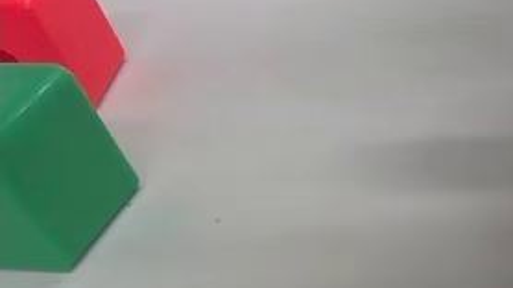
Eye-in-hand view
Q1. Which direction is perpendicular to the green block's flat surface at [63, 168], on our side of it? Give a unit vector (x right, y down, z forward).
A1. x=0.85, y=0.05, z=-0.53

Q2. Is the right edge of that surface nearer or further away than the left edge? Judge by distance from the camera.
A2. Further away

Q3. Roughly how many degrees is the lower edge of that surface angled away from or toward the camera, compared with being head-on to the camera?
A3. Away by 4 deg

